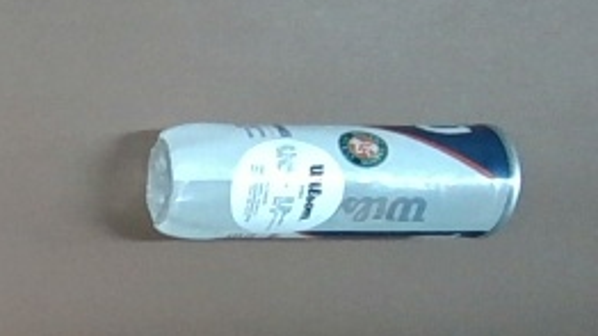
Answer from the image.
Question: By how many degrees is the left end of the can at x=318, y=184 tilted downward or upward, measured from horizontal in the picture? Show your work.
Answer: Ends: left x=147, y=182; right x=520, y=185
Result: 0°

